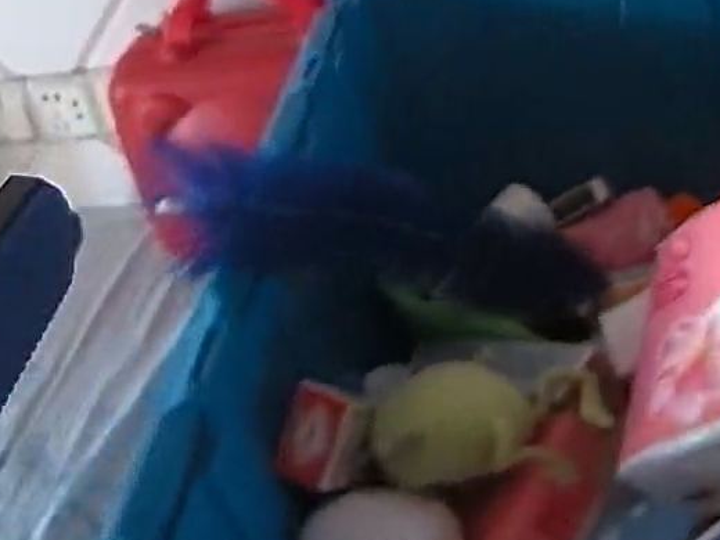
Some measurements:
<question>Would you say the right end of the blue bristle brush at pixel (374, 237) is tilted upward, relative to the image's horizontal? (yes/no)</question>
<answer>No</answer>
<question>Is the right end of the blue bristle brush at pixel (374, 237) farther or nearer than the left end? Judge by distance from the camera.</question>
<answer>Farther</answer>
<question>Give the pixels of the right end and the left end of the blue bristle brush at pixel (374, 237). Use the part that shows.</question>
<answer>(605, 285) and (147, 174)</answer>
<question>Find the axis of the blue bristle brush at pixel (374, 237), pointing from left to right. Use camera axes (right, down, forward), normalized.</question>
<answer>(0.72, 0.15, 0.68)</answer>
